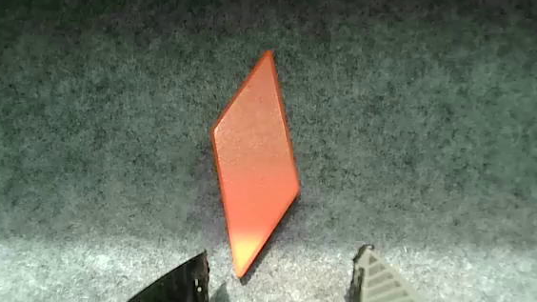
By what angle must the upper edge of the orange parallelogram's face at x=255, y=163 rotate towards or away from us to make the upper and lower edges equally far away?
turn it towards us by 10 deg
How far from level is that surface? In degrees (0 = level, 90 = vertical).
3 deg
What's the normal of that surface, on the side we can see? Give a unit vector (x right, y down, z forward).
[0.02, -0.20, -0.98]
